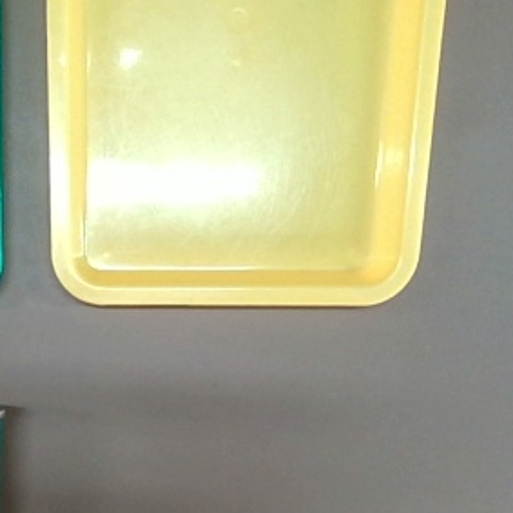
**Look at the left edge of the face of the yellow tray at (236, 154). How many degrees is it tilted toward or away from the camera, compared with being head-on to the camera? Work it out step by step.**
Normal (right, down, forward): [0.20, 0.01, -0.98]
Result: toward the camera by 10°

